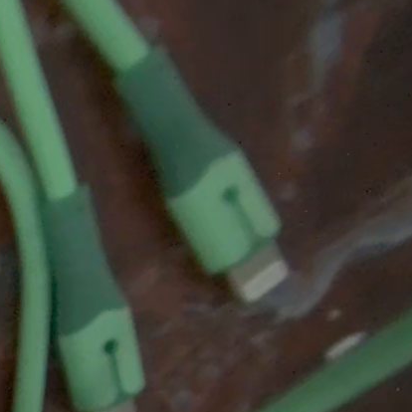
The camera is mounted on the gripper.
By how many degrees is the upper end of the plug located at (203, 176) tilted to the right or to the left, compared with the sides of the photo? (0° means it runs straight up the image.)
28° left
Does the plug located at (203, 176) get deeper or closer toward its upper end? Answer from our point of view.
closer
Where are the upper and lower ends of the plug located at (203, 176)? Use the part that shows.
(140, 58) and (267, 295)
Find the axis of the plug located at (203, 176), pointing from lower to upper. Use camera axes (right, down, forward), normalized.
x=-0.45, y=-0.84, z=-0.32
